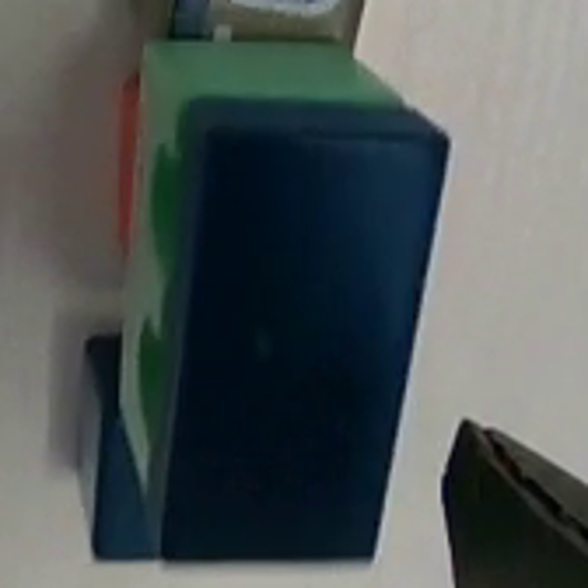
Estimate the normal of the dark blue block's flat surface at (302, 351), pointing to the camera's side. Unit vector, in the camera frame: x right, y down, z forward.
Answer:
x=0.23, y=0.37, z=-0.90
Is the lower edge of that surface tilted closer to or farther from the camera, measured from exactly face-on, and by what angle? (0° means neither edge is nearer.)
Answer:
farther by 25 deg
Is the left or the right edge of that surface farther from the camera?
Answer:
right
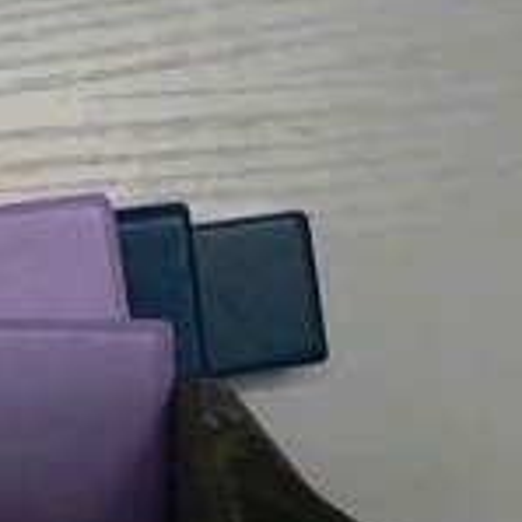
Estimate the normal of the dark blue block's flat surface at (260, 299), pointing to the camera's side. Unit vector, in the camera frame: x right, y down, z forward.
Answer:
x=0.19, y=-0.02, z=-0.98
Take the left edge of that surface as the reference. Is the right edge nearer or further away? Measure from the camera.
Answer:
further away
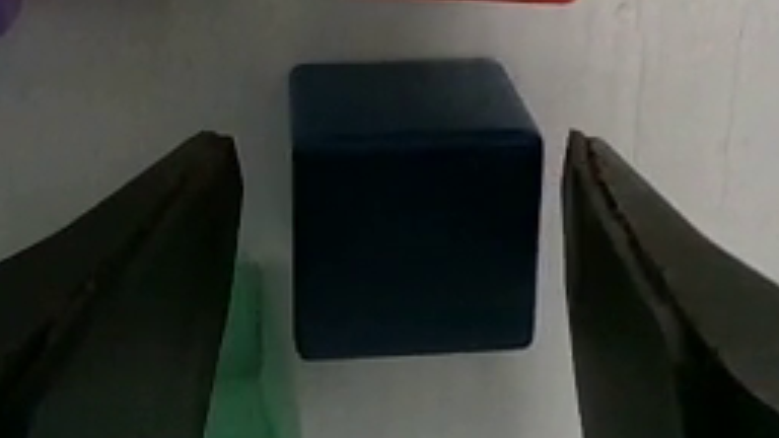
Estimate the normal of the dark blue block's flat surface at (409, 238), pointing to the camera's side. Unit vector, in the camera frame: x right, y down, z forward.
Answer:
x=0.09, y=0.42, z=-0.90
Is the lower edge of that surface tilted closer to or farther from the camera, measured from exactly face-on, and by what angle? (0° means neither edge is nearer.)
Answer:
farther by 26 deg
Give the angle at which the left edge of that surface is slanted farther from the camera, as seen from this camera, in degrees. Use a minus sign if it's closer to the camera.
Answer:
-7
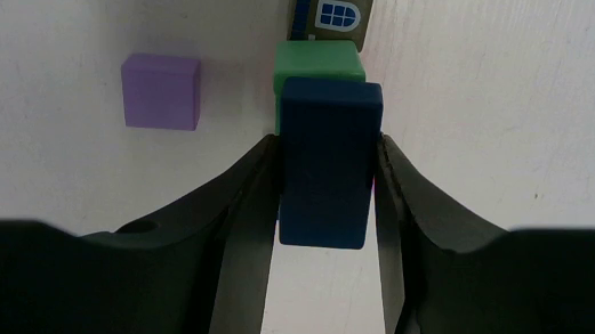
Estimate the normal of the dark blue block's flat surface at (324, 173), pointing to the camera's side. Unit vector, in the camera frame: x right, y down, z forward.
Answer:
x=-0.08, y=0.59, z=-0.81
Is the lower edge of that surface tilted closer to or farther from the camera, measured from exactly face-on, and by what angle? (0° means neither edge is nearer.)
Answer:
farther by 37 deg
